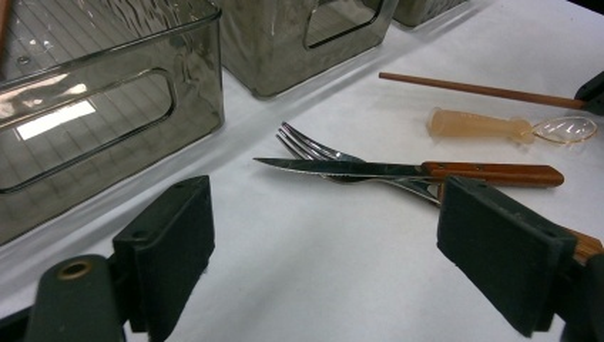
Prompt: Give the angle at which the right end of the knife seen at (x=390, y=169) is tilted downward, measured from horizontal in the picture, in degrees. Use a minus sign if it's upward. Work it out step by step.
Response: Ends: right (x=563, y=175); left (x=255, y=165)
Result: 2

